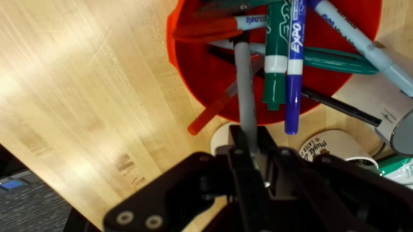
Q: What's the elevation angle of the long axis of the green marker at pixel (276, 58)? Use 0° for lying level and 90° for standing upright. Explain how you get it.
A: Ends: upper (280, 0); lower (272, 110)
Axis, lower to upper (right, down, forward): x=0.06, y=-1.00, z=-0.01
Up: x=0.08, y=0.58, z=-0.81
Result: 34°
